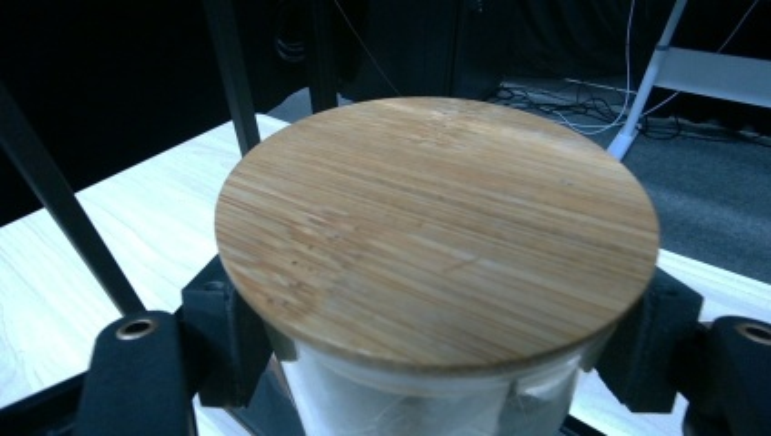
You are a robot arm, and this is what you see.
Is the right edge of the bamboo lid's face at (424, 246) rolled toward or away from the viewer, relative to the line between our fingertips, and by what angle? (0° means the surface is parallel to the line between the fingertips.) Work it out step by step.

Normal (right, down, forward): (-0.02, -0.74, -0.67)
Line between the fingertips: (1.00, 0.01, 0.01)
Result: 1 degree toward

